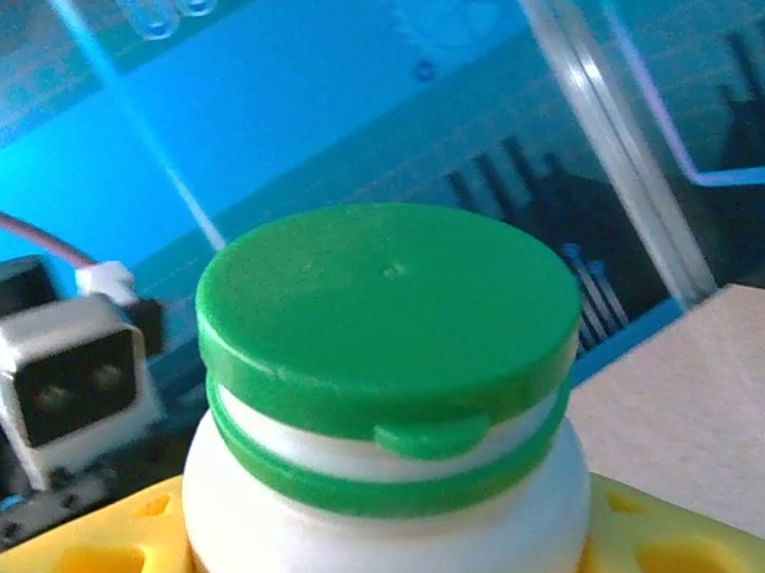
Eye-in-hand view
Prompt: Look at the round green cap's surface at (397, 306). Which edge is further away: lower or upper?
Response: The upper edge.

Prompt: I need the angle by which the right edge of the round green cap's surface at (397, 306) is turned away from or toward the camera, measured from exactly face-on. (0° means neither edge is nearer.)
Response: 2 deg away from the camera.

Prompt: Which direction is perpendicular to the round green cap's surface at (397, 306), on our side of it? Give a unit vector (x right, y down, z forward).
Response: x=0.01, y=-0.84, z=-0.53

